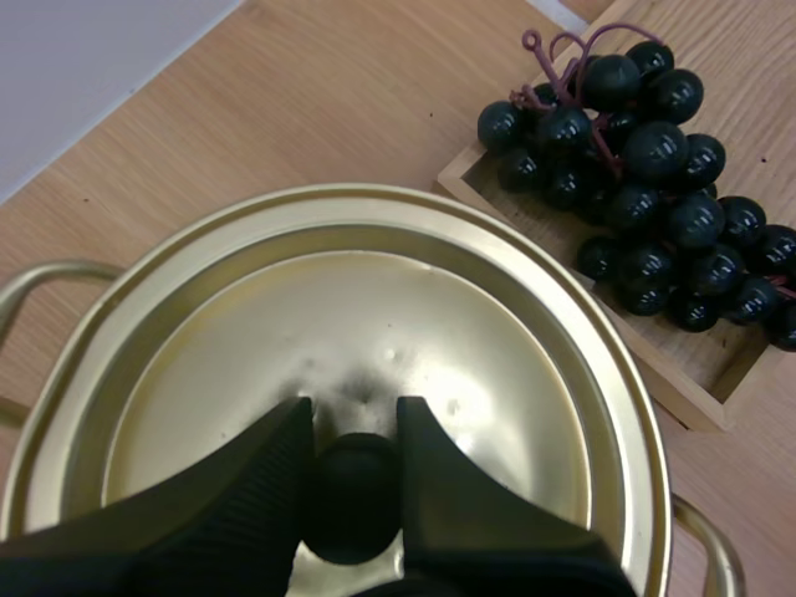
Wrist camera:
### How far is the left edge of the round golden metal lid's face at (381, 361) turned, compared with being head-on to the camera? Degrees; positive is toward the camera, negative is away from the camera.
0

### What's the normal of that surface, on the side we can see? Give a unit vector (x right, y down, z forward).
x=0.03, y=-0.17, z=-0.99

